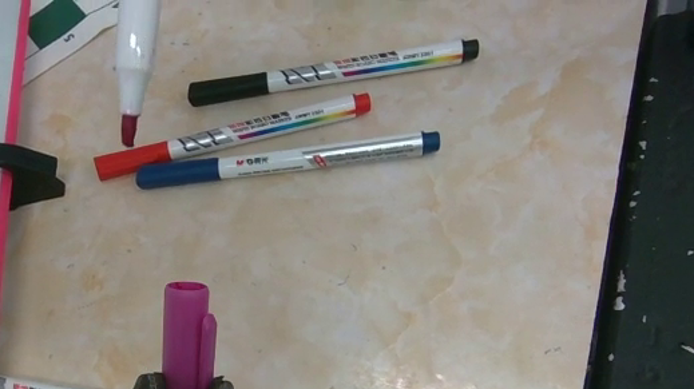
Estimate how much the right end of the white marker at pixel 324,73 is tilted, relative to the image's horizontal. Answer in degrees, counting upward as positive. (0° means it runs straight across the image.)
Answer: 9
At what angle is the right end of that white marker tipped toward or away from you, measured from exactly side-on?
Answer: 0°
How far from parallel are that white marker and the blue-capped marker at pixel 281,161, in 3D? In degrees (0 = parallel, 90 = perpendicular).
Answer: 1°
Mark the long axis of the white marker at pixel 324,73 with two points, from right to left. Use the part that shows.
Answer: 479,49 and 187,95
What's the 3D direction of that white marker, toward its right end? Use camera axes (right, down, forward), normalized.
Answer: [1.00, -0.08, 0.03]
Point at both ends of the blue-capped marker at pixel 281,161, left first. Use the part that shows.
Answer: 135,180 and 439,142
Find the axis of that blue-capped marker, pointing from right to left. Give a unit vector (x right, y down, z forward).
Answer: [-1.00, 0.08, -0.05]
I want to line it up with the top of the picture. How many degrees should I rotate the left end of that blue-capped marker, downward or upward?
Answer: turn it 7° up
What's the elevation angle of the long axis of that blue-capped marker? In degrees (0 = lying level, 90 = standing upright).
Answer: 1°
